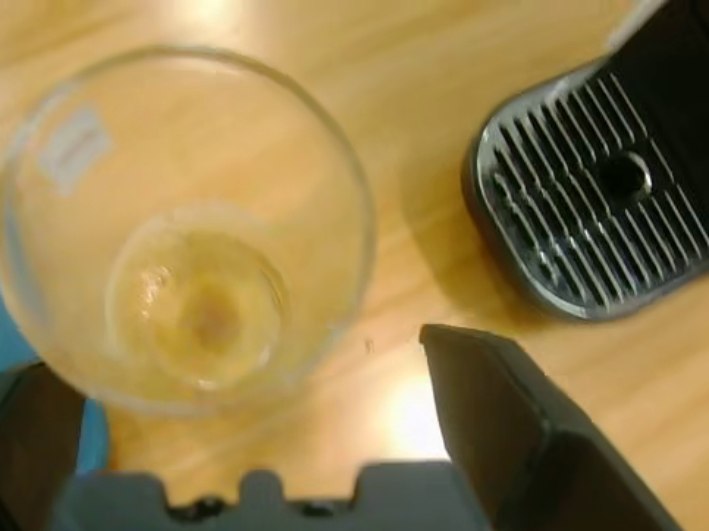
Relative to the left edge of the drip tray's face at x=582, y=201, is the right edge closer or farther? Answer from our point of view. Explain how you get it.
Normal (right, down, forward): (0.25, -0.33, -0.91)
Result: farther
